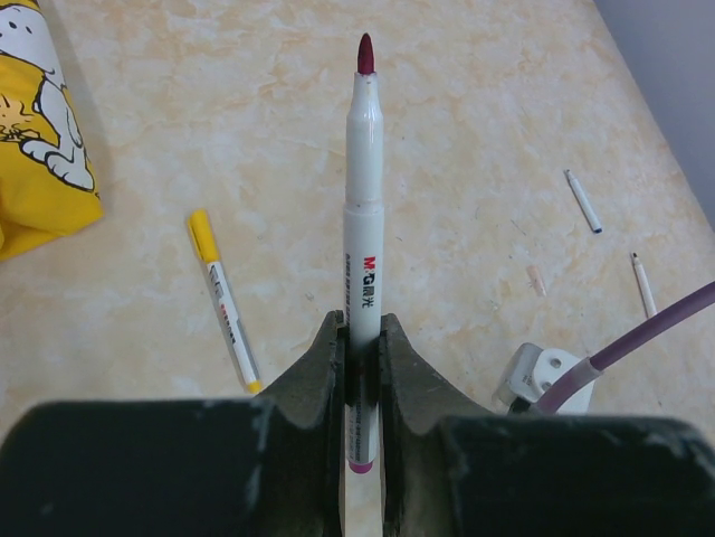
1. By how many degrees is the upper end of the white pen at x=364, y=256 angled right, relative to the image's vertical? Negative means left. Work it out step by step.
Ends: upper x=366, y=34; lower x=362, y=472
Result: 1
